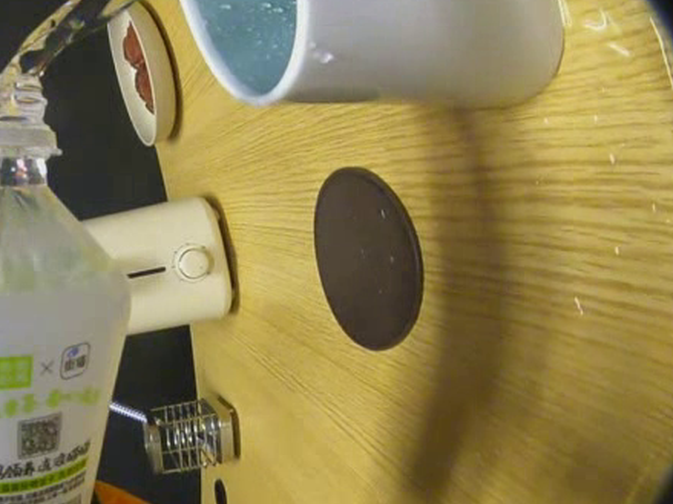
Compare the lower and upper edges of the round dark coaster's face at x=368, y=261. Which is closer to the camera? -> Upper.
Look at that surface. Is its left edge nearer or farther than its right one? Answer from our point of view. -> Farther.
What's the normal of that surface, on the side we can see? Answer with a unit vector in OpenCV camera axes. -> [-0.84, 0.16, -0.52]
